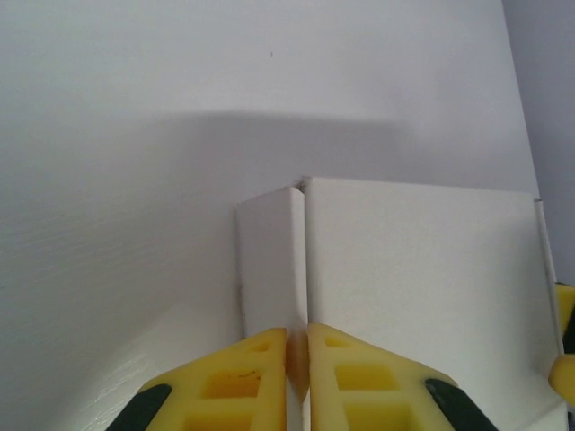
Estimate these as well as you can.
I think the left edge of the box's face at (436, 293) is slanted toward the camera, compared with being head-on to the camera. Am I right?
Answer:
Yes
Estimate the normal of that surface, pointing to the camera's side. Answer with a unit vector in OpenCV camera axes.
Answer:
(0.54, -0.11, -0.83)
